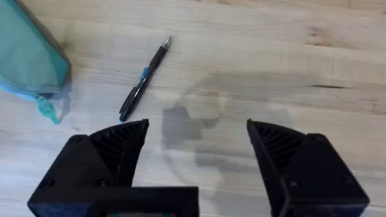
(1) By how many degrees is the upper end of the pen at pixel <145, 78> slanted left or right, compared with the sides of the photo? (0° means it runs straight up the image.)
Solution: 31 deg right.
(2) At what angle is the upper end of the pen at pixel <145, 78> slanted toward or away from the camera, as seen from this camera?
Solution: 6 deg toward the camera.
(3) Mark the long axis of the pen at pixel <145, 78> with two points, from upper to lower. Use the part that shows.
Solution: <171, 36> and <120, 120>
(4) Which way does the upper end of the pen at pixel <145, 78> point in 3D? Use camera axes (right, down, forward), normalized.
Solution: [0.53, -0.84, -0.10]
